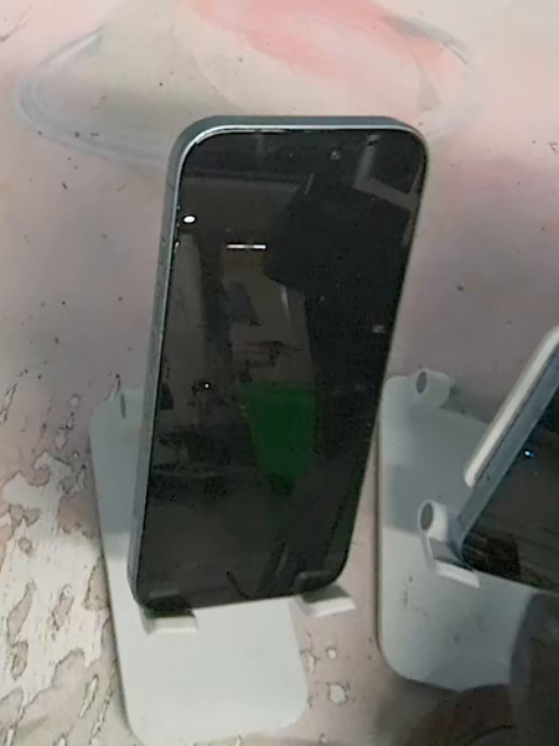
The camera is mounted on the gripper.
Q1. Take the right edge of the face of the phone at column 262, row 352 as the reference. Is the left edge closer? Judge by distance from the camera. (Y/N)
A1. Y

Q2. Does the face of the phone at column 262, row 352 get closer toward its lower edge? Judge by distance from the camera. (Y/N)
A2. N

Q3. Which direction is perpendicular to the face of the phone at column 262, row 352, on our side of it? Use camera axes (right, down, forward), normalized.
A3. [0.39, 0.53, -0.75]

